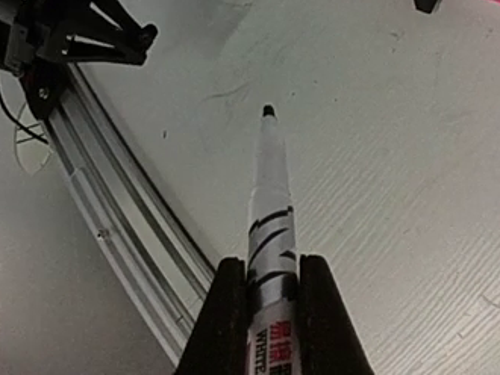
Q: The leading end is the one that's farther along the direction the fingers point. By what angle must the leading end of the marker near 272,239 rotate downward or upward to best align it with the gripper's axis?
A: turn it upward by 4°
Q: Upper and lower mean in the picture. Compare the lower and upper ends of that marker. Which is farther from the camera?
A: the upper end
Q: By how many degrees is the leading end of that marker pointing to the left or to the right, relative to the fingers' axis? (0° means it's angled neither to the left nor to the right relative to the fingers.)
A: 0°
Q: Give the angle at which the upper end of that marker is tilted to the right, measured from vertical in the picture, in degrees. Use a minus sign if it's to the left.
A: 0
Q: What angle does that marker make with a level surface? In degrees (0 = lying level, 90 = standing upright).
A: 38°
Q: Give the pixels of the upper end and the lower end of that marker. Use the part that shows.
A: 272,105 and 272,374
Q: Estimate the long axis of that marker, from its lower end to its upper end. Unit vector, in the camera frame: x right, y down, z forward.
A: [0.03, -0.66, 0.75]
